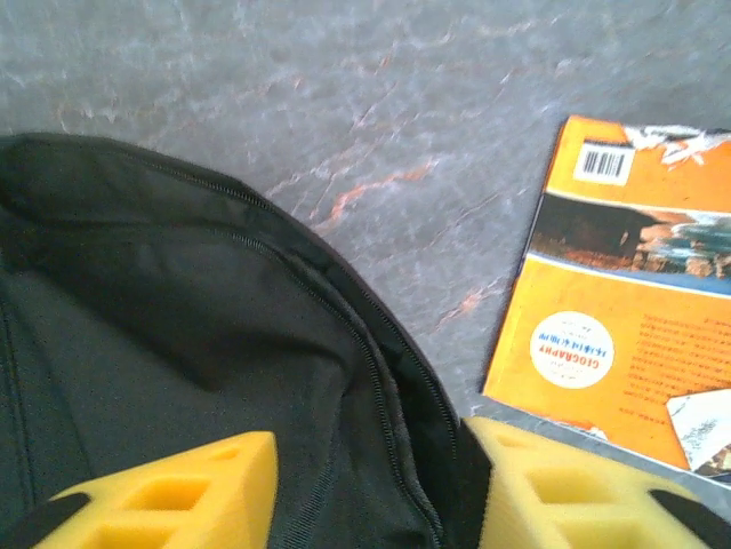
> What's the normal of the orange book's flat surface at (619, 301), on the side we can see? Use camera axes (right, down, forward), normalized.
[-0.42, -0.27, -0.86]
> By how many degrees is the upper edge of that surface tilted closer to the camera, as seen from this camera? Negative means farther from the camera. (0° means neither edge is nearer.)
-13
